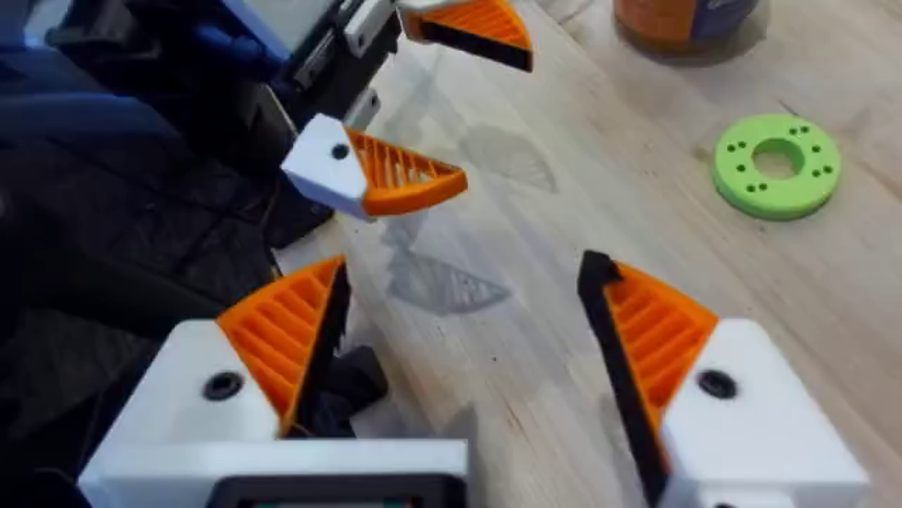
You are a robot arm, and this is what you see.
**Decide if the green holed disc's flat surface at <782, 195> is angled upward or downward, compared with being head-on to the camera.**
upward

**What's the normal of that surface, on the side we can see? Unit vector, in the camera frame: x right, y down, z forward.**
(-0.22, -0.37, -0.90)

